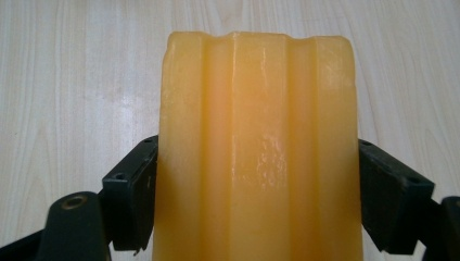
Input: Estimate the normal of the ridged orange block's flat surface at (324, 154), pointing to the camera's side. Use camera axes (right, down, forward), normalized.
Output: [0.00, -0.10, -1.00]
